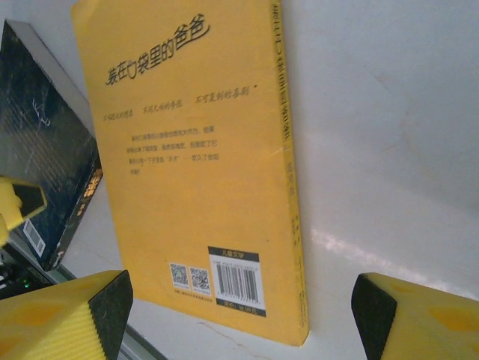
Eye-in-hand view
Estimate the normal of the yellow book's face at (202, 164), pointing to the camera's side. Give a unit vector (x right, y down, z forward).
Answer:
x=-0.51, y=0.23, z=-0.83
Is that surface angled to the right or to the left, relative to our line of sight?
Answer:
to the left
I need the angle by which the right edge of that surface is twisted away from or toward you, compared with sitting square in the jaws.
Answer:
toward me by 31°
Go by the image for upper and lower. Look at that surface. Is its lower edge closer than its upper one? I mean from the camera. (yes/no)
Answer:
no
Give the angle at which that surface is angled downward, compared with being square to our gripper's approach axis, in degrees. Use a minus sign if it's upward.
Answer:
-11
